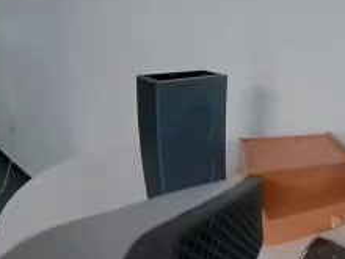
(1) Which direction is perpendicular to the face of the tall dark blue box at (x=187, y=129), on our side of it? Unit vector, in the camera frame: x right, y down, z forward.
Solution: (0.56, 0.29, -0.77)
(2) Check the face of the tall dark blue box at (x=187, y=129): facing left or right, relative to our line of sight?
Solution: Right.
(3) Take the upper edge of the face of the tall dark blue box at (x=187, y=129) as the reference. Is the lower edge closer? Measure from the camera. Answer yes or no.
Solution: No.
